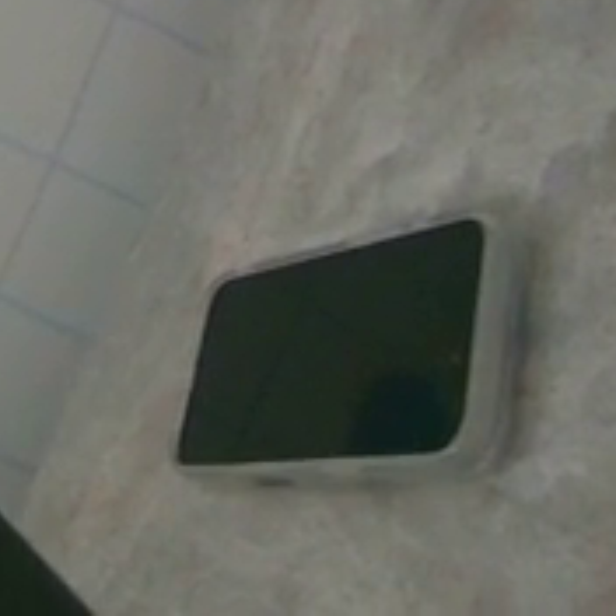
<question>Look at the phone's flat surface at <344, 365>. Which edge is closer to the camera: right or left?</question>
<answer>right</answer>
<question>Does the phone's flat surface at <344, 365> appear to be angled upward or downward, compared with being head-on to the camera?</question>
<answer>up</answer>
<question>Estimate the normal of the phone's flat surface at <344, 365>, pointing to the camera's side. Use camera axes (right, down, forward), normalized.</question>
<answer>x=-0.79, y=-0.36, z=-0.50</answer>
